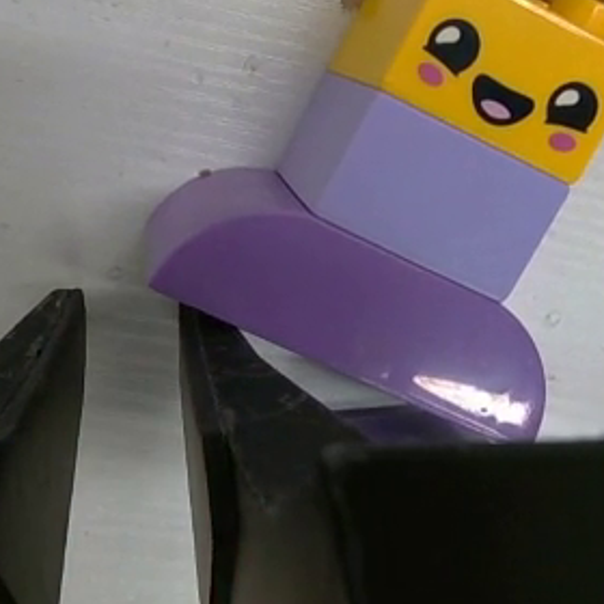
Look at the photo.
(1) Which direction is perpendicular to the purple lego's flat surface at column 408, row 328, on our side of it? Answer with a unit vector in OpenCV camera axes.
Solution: x=0.16, y=0.35, z=-0.92
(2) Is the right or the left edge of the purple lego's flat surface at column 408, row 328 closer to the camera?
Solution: Left
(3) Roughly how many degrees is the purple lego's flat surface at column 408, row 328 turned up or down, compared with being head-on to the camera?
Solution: 23° down
